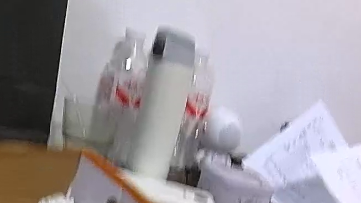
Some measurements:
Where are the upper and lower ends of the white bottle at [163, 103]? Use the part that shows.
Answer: [178, 31] and [145, 175]
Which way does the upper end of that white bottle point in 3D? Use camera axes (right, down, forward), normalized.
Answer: x=0.26, y=-0.96, z=-0.13
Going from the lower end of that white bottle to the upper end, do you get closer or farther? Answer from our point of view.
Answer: closer
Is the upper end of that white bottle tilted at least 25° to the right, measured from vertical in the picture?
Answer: no
